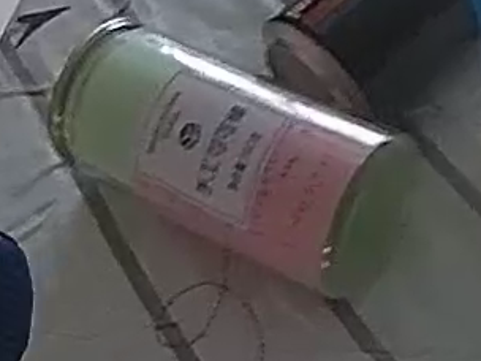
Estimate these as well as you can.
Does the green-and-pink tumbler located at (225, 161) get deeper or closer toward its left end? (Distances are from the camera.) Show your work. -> Ends: left (58, 75); right (395, 240)
Axis, right to left (right, down, forward): (-0.82, -0.39, 0.42)
Result: Deeper.
